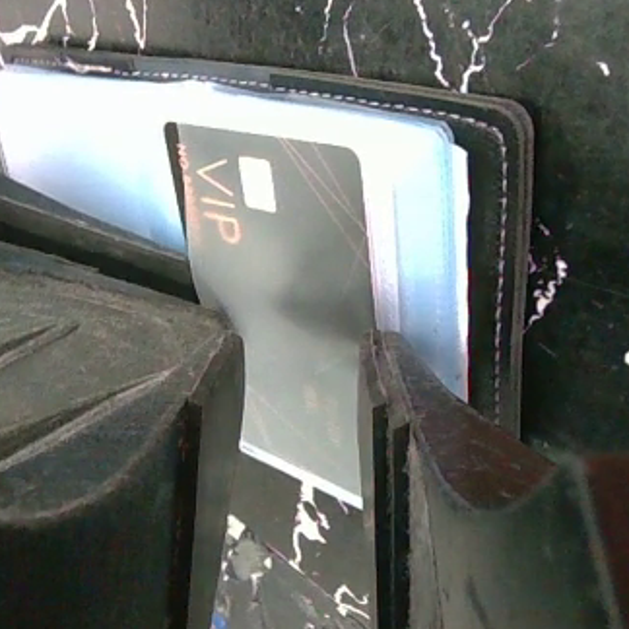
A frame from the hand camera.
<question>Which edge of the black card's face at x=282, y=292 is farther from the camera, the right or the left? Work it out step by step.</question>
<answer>Normal (right, down, forward): x=-0.60, y=0.45, z=-0.66
Result: Left.</answer>
